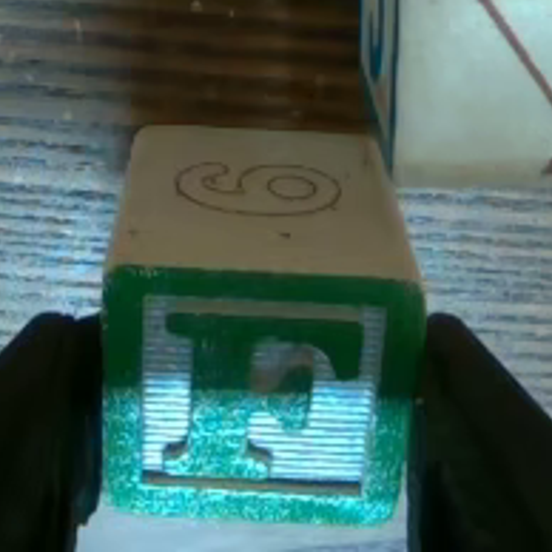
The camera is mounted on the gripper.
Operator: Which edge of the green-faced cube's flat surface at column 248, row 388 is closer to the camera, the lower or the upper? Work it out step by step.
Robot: Normal (right, down, forward): x=0.01, y=0.46, z=-0.89
Result: Upper.
